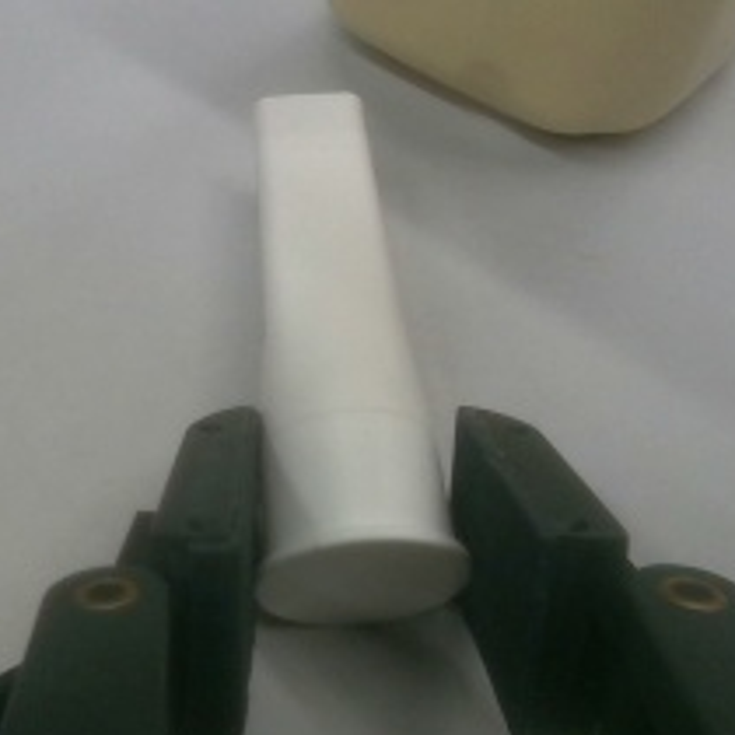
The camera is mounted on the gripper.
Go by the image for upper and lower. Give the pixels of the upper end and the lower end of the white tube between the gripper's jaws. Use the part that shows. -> column 302, row 93 and column 373, row 621
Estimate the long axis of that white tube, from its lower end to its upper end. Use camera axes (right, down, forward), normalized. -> x=-0.13, y=-0.79, z=0.60
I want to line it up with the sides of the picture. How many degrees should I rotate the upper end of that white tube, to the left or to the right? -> Turn it 8 degrees to the right
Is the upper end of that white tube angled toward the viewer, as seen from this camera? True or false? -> False
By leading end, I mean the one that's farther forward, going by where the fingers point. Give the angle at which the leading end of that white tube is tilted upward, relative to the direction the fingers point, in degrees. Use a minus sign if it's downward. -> 38
